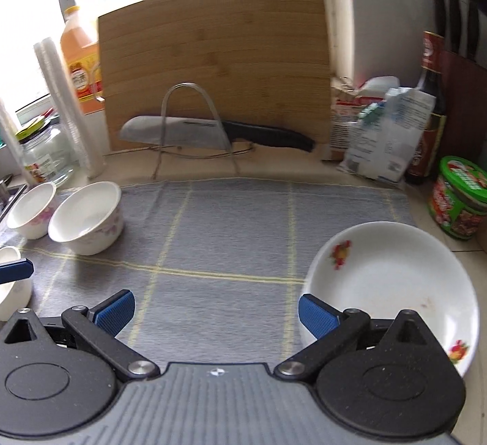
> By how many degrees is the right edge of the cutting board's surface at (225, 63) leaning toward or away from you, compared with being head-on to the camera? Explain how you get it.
Normal (right, down, forward): (-0.11, 0.45, -0.88)
Result: Toward by 10°.
